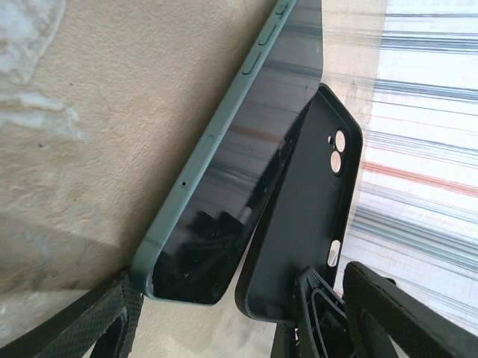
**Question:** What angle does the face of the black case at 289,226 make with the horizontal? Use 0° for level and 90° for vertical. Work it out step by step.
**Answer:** Normal (right, down, forward): (0.76, 0.13, -0.64)
Up: (0.85, 0.27, -0.45)
Result: 15°

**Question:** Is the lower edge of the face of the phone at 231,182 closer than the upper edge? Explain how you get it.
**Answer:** Normal (right, down, forward): (0.85, 0.24, -0.47)
Result: nope

